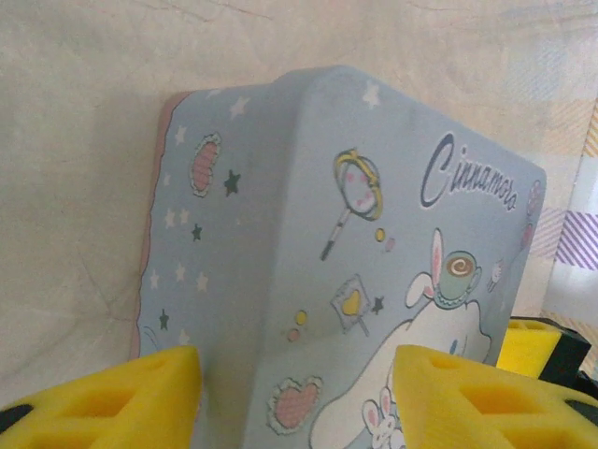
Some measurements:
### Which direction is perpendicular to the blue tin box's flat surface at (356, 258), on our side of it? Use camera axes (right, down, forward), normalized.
[0.66, 0.22, -0.72]

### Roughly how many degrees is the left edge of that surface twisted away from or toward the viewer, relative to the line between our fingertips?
40° toward

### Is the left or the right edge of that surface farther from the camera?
right

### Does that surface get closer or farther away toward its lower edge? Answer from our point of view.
farther away

